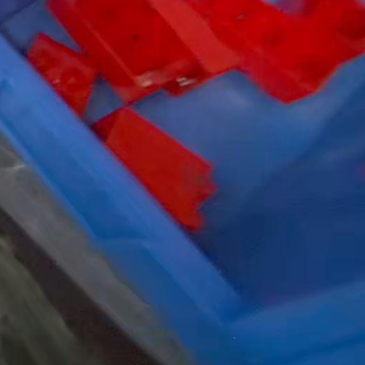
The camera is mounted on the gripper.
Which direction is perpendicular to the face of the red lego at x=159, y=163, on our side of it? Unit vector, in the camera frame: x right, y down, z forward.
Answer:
x=0.53, y=-0.29, z=-0.80
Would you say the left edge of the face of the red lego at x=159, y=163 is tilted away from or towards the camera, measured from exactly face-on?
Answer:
Towards
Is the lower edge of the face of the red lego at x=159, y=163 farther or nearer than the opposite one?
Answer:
Nearer
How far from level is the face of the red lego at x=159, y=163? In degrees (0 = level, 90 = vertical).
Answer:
2 degrees
